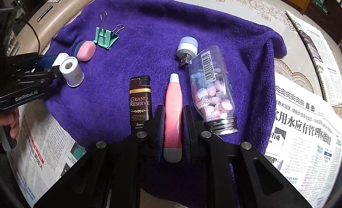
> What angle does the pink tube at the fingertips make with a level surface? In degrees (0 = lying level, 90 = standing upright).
1 degree
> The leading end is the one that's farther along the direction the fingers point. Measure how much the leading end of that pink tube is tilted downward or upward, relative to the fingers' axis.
44 degrees upward
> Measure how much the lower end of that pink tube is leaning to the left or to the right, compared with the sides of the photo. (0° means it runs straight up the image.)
1 degree to the left
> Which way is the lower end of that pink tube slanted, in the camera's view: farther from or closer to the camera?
Closer to the camera
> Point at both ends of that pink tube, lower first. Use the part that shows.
<172, 163> and <174, 73>
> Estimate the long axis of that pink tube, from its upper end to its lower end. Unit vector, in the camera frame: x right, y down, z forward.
(-0.03, 0.95, -0.32)
